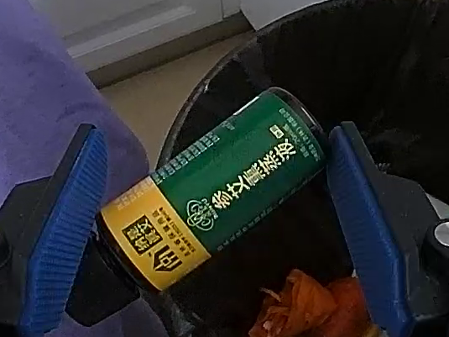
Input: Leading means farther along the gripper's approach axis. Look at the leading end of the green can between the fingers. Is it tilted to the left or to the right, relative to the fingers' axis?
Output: right
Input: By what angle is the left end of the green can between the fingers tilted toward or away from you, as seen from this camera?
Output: 4 degrees toward
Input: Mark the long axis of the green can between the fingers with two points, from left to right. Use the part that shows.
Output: (124, 267) and (306, 112)
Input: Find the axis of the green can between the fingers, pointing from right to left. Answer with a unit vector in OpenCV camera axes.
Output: (-0.75, 0.65, -0.11)
